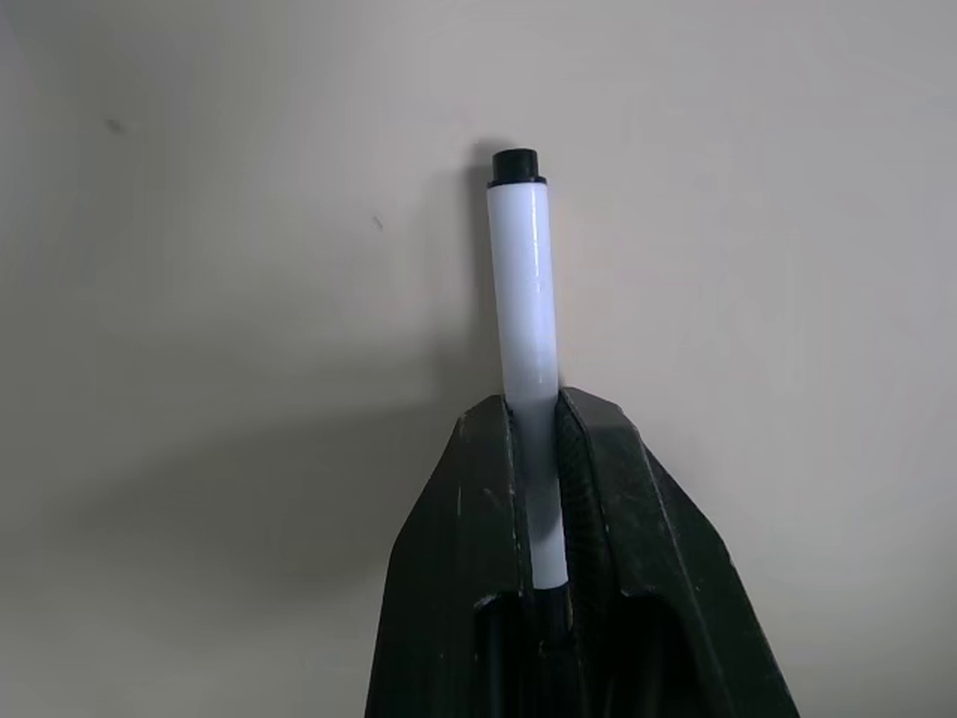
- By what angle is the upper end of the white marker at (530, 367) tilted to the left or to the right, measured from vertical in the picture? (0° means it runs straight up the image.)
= To the left by 6 deg
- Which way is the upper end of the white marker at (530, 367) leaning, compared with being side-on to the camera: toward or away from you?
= Toward me
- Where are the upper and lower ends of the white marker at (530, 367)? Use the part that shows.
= (508, 150) and (552, 588)
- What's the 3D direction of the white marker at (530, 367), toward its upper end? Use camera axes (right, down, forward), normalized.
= x=-0.11, y=-0.98, z=-0.17
